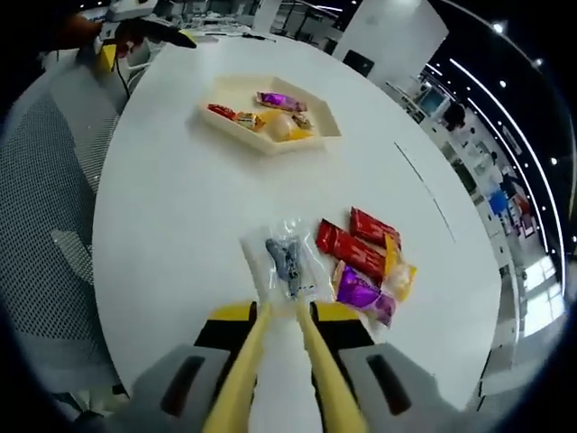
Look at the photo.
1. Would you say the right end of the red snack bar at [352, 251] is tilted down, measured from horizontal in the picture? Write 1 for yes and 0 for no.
1
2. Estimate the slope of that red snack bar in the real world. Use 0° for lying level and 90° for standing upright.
3°
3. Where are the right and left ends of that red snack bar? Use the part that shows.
[388, 271] and [316, 231]
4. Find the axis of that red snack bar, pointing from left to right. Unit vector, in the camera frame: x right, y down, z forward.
[0.88, 0.48, 0.00]
